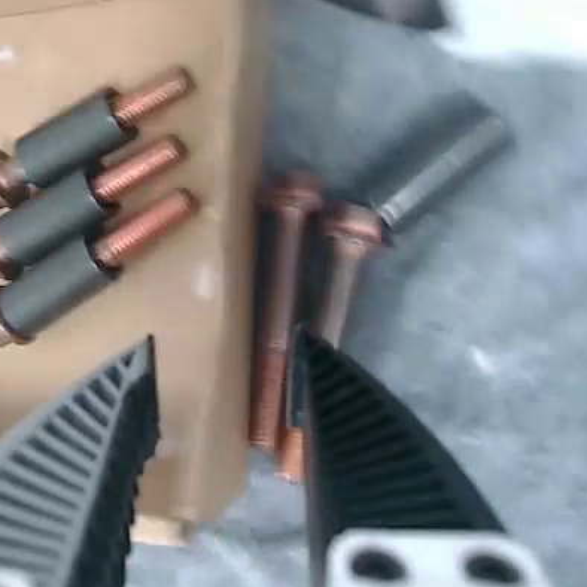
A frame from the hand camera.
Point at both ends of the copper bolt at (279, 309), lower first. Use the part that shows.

(262, 449) and (296, 172)

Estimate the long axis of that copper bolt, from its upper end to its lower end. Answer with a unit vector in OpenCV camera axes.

(-0.13, 0.98, 0.17)

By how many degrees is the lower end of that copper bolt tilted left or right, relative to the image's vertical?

7° left

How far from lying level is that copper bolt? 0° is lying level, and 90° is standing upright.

6°

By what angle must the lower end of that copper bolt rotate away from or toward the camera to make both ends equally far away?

turn it 12° toward the camera

